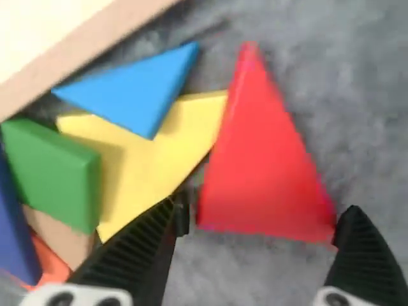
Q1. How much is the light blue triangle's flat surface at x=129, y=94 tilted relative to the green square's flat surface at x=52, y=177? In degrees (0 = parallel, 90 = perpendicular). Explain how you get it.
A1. Normal (right, down, forward): [-0.01, -0.06, -1.00]
Other normal: [-0.27, 0.45, -0.85]
Result: 34°

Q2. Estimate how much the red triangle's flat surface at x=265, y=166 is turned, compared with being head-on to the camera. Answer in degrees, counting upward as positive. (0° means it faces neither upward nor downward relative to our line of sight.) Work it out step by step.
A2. Normal (right, down, forward): [0.05, 0.44, -0.90]
Result: -30

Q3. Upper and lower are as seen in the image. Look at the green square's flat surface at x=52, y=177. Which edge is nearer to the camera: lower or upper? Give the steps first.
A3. Normal (right, down, forward): [-0.27, 0.45, -0.85]
Result: the upper edge

